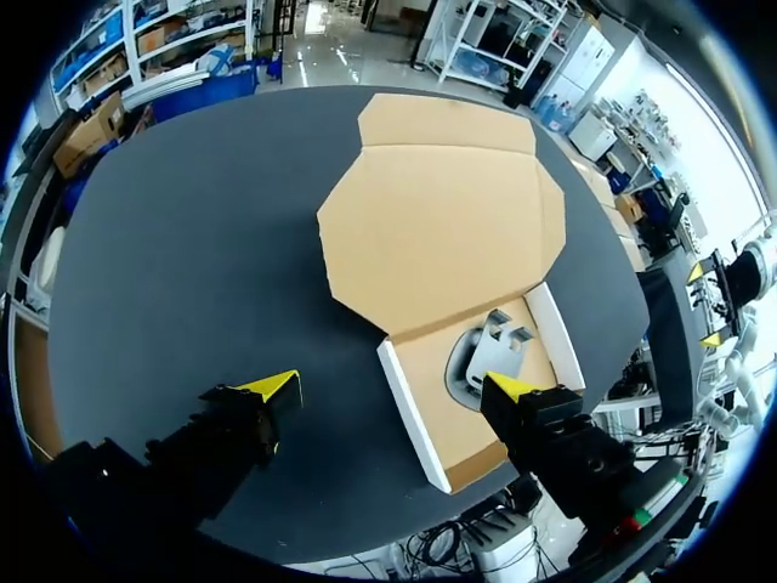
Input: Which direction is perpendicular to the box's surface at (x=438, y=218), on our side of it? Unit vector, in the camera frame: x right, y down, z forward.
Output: [0.38, 0.26, -0.89]
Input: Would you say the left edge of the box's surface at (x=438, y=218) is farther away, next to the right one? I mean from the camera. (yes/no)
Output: No
